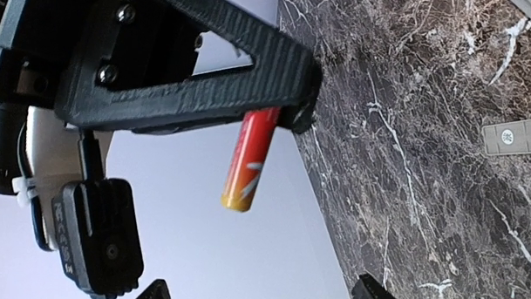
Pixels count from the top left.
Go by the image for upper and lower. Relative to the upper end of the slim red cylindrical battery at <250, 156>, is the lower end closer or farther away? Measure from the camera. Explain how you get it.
Ends: lower <233, 209>; upper <266, 104>
Axis, upper to lower (right, down, forward): [-0.30, 0.95, 0.11]
Result: Farther away
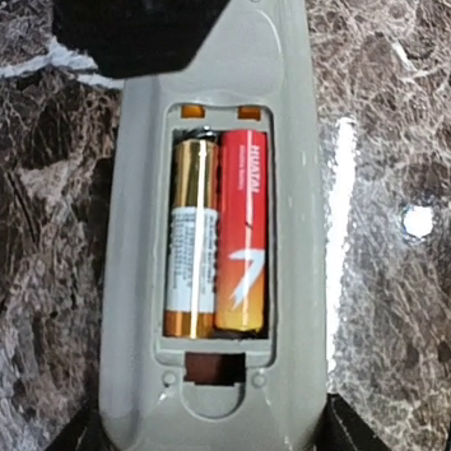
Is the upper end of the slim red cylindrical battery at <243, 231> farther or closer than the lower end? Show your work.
Ends: upper <243, 130>; lower <241, 331>
Axis, lower to upper (right, down, forward): [0.02, -0.98, 0.20]
Result: Farther
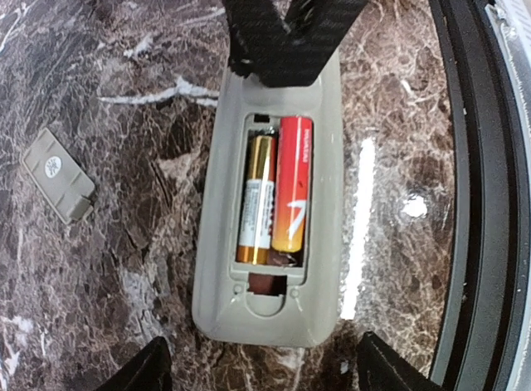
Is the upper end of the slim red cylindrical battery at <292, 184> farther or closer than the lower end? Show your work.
Ends: upper <296, 117>; lower <286, 251>
Axis, lower to upper (right, down, forward): [0.09, -0.99, 0.09]
Result: Farther
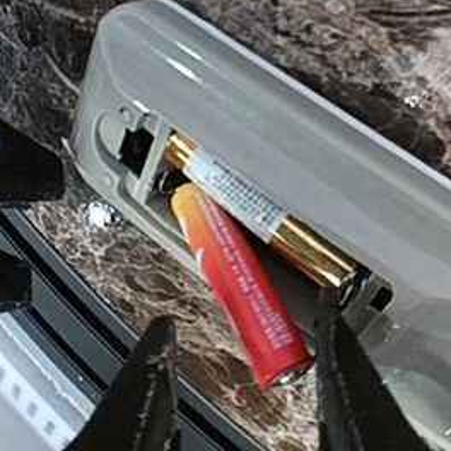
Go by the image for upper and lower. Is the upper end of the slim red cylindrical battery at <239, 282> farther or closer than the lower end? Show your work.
Ends: upper <184, 185>; lower <296, 377>
Axis, lower to upper (right, down, forward): [-0.45, -0.79, 0.42]
Result: Farther
